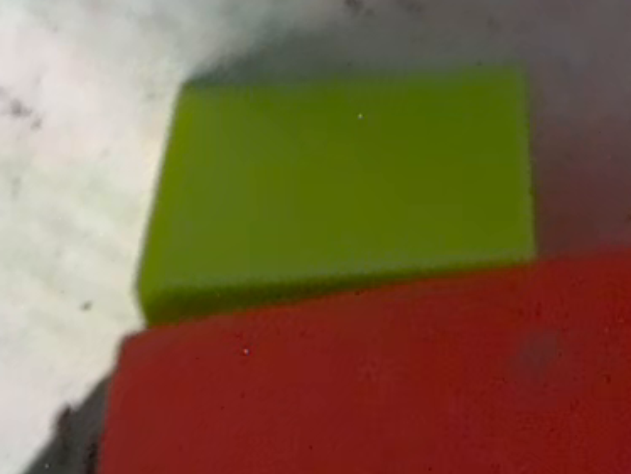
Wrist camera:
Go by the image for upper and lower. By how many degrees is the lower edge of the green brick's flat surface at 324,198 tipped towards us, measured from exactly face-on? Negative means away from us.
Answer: 35
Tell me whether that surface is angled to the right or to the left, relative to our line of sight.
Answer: Left.
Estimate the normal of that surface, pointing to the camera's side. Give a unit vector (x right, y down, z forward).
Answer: [-0.12, -0.54, -0.83]
